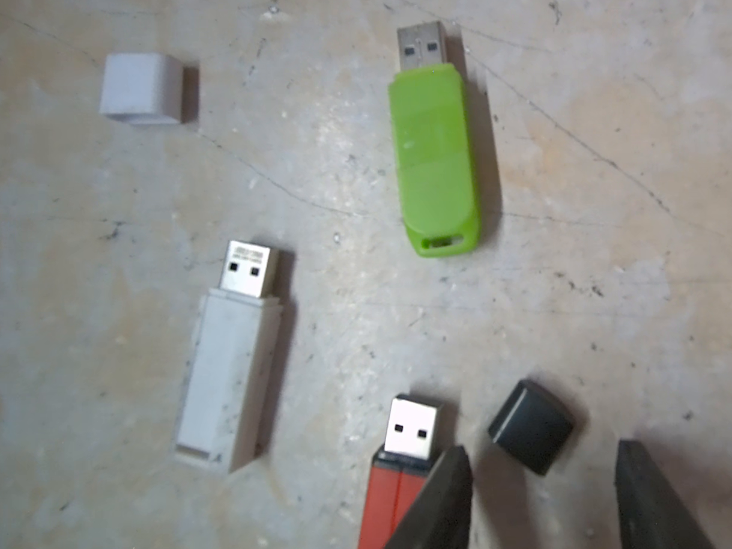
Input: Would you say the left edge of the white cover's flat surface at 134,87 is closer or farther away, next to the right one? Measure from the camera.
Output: Farther away.
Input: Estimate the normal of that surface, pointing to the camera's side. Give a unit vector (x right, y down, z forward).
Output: [-0.45, 0.01, -0.89]
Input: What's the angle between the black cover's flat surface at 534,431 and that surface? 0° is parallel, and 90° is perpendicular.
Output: 2 degrees.
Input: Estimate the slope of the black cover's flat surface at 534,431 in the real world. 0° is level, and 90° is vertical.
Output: 2 degrees.
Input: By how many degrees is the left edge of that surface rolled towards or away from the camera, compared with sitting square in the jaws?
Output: 2 degrees away.
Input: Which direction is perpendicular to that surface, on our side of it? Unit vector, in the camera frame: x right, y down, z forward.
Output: [-0.43, 0.02, -0.90]
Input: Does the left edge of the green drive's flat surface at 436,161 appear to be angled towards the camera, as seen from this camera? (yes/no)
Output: No.
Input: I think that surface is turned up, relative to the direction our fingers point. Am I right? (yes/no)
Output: Yes.
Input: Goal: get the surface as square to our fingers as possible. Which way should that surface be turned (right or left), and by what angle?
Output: Turn it 4 degrees right.
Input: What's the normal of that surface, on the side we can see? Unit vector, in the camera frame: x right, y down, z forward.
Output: [-0.45, -0.01, -0.89]
